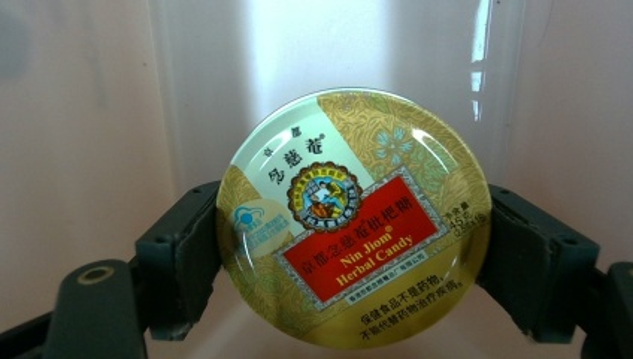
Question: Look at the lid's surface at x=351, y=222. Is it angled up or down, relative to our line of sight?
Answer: Down

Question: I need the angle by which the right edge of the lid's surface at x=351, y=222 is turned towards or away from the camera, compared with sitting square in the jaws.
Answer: 3° towards

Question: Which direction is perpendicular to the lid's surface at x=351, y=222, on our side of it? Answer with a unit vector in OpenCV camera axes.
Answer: [-0.04, 0.21, -0.98]

